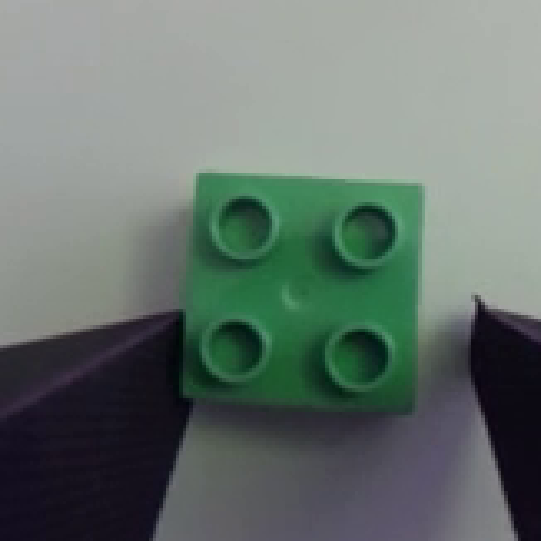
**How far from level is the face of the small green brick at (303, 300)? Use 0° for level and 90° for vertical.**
3°

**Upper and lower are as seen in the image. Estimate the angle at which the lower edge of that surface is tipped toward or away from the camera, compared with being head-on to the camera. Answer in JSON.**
{"direction": "toward", "degrees": 2}

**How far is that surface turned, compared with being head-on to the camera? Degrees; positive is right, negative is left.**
-5

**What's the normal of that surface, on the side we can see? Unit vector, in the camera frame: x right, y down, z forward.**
[-0.13, -0.07, -0.99]

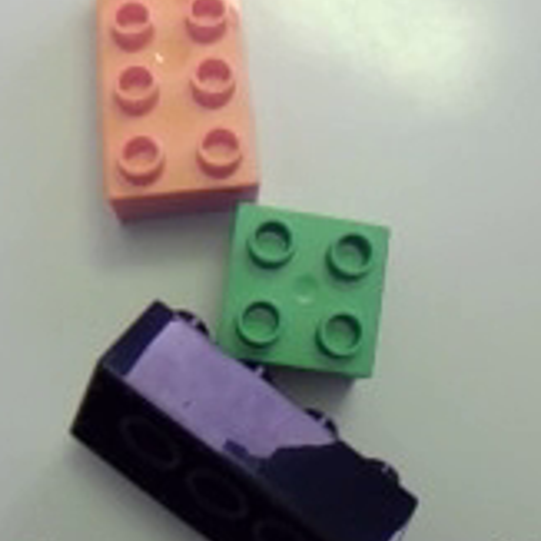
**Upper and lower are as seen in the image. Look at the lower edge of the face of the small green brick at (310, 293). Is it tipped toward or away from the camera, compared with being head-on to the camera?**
toward

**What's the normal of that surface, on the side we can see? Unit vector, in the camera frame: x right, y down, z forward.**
[0.09, -0.18, -0.98]

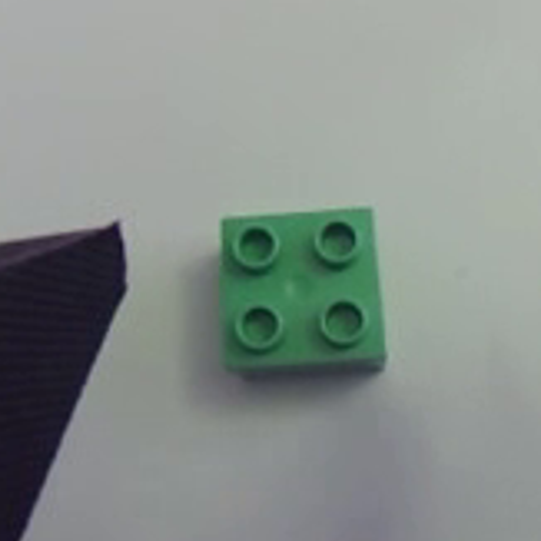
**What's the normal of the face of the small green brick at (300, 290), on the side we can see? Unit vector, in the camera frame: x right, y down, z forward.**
[-0.11, -0.15, -0.98]

